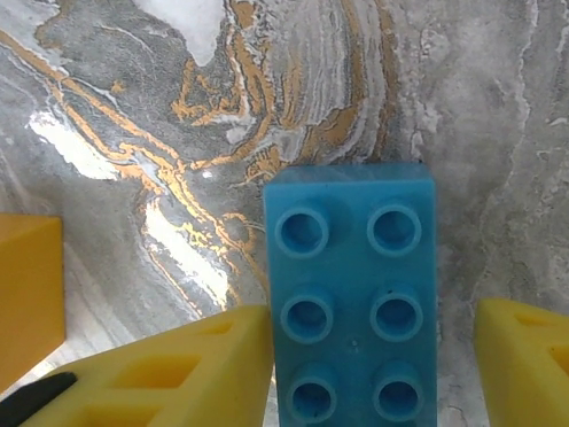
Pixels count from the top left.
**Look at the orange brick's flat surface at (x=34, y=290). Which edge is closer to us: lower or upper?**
upper

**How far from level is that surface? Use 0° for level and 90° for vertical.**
87 degrees

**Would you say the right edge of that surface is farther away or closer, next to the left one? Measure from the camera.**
farther away

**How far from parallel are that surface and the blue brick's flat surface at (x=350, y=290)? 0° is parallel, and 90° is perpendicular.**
86 degrees

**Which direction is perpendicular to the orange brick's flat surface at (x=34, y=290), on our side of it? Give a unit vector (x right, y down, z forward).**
x=0.97, y=0.09, z=-0.24

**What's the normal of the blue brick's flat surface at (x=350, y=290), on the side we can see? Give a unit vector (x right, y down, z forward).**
x=-0.18, y=0.25, z=-0.95

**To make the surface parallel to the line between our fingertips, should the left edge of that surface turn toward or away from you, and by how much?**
0 degrees

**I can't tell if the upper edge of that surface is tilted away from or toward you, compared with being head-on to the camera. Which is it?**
toward

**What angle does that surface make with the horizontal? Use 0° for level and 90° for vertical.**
2 degrees

